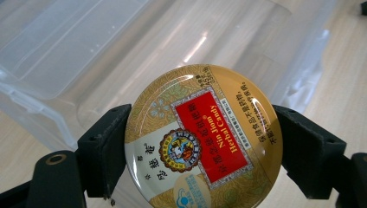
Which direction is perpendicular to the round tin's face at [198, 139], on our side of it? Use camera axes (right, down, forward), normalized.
x=0.03, y=-0.14, z=-0.99

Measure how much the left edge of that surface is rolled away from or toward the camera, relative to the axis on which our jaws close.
2 degrees toward the camera

